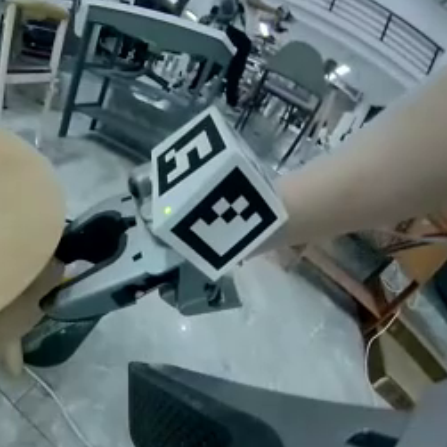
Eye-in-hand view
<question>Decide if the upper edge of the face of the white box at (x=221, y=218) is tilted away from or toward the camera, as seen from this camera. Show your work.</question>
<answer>Normal (right, down, forward): (0.36, 0.48, -0.80)
Result: toward</answer>
